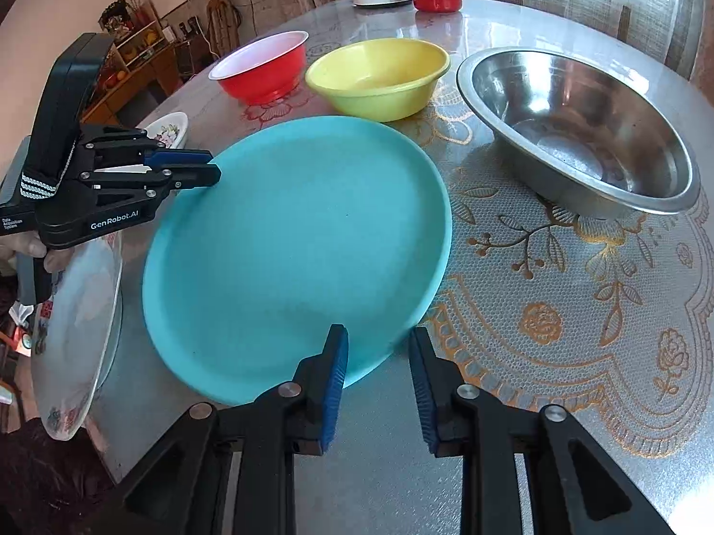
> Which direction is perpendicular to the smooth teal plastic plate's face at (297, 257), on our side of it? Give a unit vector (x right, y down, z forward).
[-0.19, -0.42, -0.88]
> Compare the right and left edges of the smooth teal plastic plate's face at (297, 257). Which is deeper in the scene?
the left edge
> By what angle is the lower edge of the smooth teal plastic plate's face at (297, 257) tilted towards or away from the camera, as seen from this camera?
towards the camera by 29°
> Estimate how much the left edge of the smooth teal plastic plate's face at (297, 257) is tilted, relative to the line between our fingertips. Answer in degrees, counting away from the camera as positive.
8
